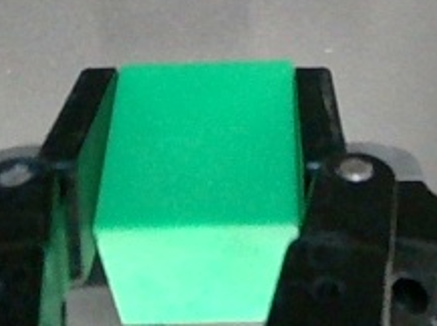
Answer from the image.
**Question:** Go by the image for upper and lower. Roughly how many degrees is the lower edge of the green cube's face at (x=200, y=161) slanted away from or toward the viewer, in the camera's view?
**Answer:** 35 degrees toward.

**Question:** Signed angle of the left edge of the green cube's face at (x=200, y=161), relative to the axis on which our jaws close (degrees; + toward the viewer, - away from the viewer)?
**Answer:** 1

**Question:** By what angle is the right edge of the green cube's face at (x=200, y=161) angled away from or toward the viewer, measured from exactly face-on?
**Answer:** 3 degrees toward.

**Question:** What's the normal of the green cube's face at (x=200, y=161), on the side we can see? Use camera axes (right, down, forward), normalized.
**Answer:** [-0.03, -0.57, -0.82]

